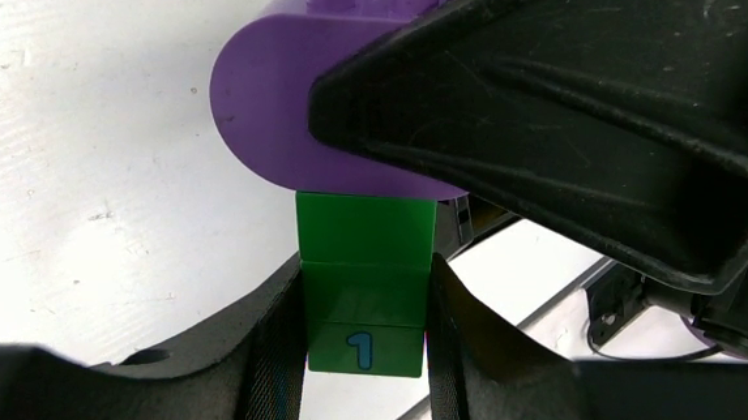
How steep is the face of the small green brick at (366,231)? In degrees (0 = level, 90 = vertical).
38 deg
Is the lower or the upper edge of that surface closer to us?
The upper edge
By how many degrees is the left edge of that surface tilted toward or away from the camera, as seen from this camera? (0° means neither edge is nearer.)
5 deg away from the camera
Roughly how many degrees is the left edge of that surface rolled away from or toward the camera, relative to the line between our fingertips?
1 deg away from the camera
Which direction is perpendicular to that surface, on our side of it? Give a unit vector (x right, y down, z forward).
(-0.05, 0.53, -0.85)
